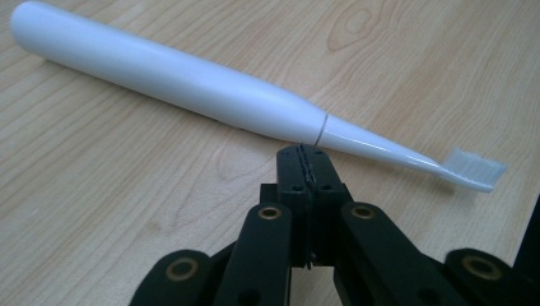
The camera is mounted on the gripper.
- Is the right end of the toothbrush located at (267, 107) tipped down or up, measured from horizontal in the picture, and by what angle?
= 19° down
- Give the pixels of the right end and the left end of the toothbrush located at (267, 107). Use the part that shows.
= (495, 187) and (10, 18)
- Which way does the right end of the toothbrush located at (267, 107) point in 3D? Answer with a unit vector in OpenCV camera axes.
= x=0.94, y=0.33, z=-0.02
